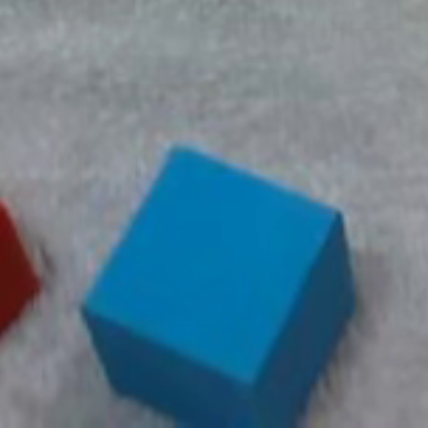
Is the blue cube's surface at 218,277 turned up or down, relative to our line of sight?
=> Up
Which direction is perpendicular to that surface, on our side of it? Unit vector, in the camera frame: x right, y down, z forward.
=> x=-0.12, y=-0.46, z=-0.88
